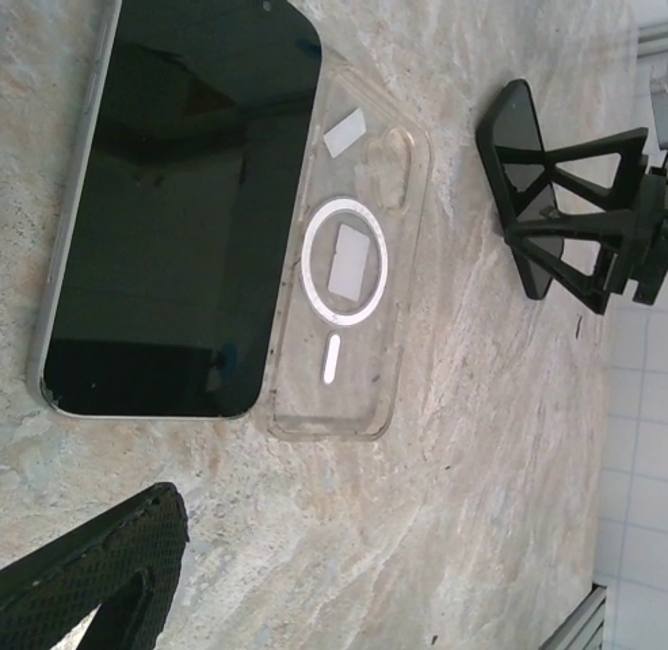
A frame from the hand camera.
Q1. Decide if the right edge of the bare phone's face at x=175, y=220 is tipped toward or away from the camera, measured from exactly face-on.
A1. Away.

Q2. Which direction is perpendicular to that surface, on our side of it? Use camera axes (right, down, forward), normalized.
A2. x=0.72, y=0.07, z=-0.69

